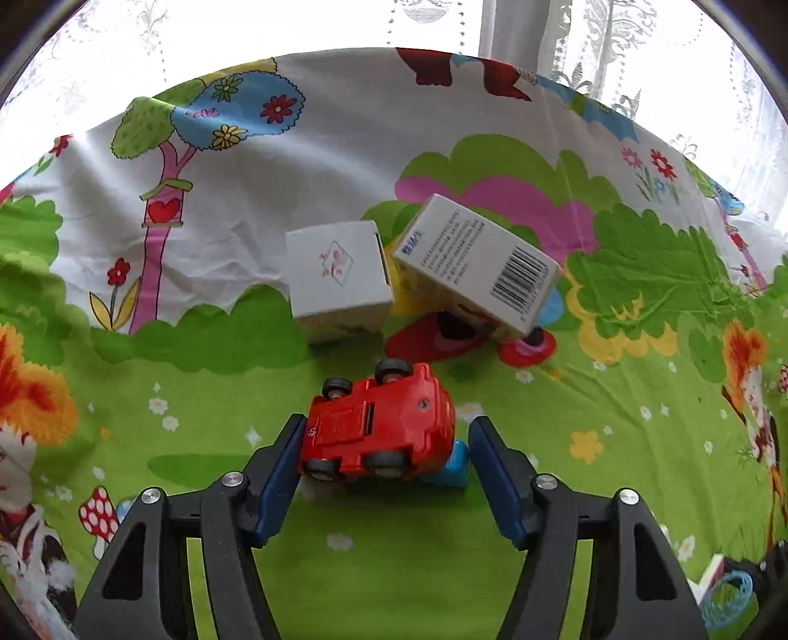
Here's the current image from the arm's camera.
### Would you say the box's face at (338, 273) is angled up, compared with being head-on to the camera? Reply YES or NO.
YES

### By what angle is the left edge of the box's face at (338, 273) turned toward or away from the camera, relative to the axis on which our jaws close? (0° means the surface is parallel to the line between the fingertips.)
toward by 6°

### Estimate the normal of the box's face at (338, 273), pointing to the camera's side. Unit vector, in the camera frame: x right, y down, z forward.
x=0.13, y=-0.35, z=-0.93

